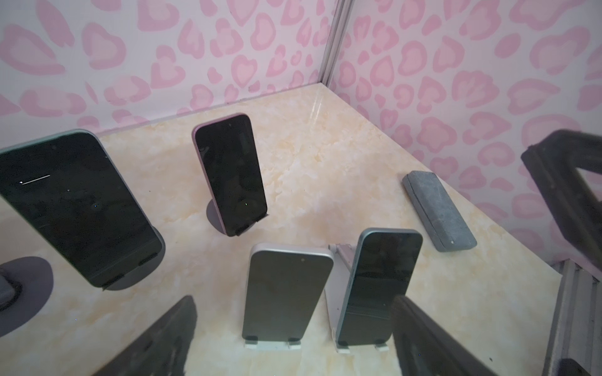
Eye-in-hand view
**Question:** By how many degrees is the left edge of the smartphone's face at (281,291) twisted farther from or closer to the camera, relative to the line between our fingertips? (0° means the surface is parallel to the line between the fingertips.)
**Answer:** 2 degrees closer to the camera.

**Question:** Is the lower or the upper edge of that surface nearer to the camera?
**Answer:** The upper edge.

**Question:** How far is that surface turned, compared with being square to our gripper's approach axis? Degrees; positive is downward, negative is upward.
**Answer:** 8

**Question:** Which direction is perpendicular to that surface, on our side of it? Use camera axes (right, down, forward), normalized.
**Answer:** x=0.08, y=0.56, z=-0.82

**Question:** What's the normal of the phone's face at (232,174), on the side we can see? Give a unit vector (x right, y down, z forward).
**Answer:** x=0.71, y=0.32, z=-0.63

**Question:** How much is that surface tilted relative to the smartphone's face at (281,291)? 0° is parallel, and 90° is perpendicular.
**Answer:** 41 degrees.

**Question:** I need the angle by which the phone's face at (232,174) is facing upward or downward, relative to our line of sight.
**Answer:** 18 degrees downward.

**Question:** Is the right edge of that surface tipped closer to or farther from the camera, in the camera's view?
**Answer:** Farther from the camera.

